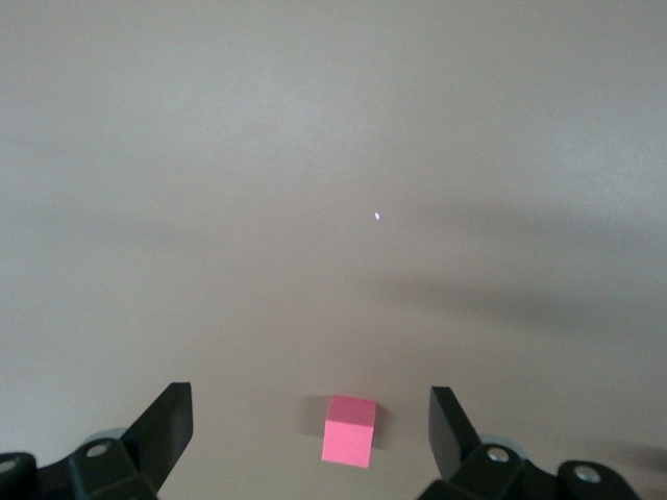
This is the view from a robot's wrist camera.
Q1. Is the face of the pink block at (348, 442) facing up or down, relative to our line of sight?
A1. Down.

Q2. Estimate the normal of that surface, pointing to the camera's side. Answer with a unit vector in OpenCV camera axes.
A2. x=-0.14, y=0.18, z=-0.97

